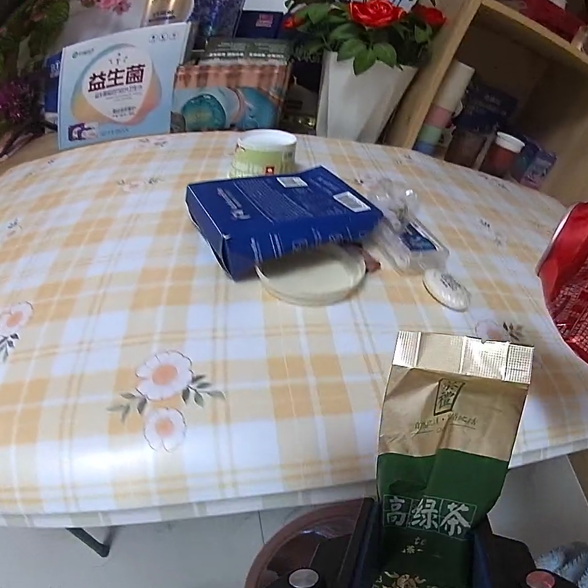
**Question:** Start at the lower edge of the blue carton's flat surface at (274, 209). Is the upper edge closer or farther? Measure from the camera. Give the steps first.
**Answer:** Normal (right, down, forward): (0.14, -0.80, -0.59)
Result: Farther

